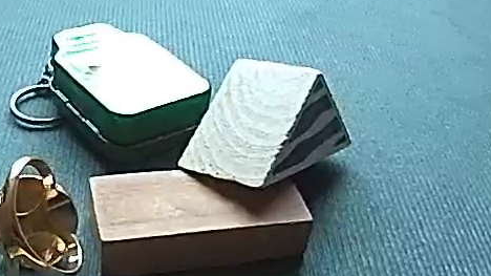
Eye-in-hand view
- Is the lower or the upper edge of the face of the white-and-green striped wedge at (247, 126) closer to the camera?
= the lower edge
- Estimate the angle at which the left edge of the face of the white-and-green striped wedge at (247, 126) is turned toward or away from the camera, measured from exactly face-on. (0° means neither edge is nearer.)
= away from the camera by 23°
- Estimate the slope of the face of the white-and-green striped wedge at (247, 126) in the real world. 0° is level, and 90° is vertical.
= 33°
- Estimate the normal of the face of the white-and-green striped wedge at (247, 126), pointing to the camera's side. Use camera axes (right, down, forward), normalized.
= [-0.33, -0.53, -0.78]
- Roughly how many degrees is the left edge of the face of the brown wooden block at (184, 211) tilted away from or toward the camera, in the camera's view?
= toward the camera by 5°
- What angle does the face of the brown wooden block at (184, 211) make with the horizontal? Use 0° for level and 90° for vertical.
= 1°
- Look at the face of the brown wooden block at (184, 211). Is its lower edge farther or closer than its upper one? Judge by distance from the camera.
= closer
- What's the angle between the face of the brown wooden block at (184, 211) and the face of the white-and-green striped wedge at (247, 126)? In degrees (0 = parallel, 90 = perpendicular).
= 33°
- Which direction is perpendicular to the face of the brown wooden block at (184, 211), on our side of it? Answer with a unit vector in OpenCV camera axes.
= [0.12, -0.80, -0.58]
